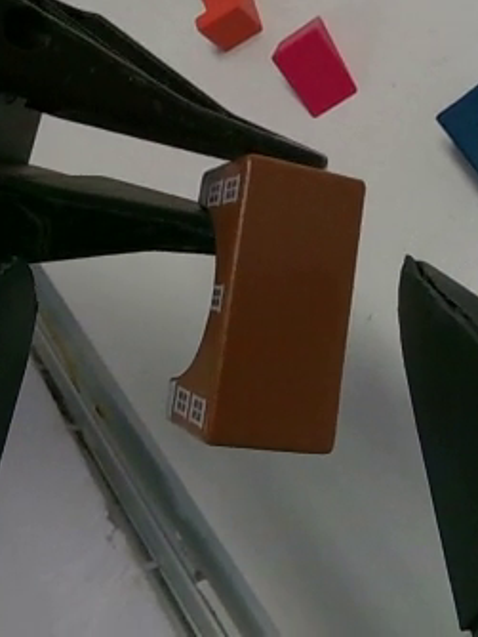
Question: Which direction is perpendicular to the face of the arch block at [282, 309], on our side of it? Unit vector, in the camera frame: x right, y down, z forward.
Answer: [0.35, 0.05, -0.94]

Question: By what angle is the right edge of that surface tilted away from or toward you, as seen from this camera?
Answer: away from me by 24 deg

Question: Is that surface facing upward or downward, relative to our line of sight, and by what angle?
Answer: downward by 3 deg

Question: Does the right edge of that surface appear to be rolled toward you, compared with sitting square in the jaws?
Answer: no

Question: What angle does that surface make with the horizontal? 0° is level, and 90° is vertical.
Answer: 53 deg

